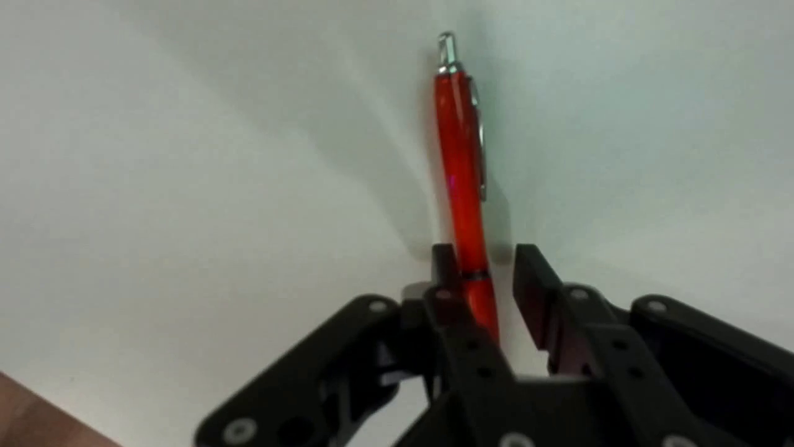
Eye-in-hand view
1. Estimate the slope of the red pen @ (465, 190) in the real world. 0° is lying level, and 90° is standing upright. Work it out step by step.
Ends: upper (447, 31); lower (483, 343)
Axis, lower to upper (right, down, forward): (-0.14, -0.98, -0.14)
Up: (0.01, 0.16, -0.99)
Result: 1 degree
